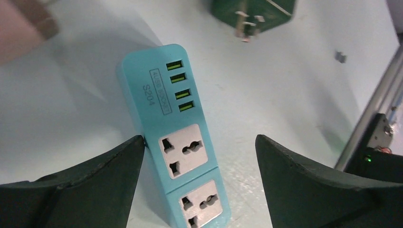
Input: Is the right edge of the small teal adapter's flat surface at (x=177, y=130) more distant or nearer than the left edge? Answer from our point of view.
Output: more distant
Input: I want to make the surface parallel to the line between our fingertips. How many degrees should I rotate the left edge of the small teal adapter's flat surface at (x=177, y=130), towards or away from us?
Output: turn it away from us by 28°
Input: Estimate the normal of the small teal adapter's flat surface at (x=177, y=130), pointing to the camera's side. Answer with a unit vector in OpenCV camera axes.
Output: [0.46, 0.04, -0.88]
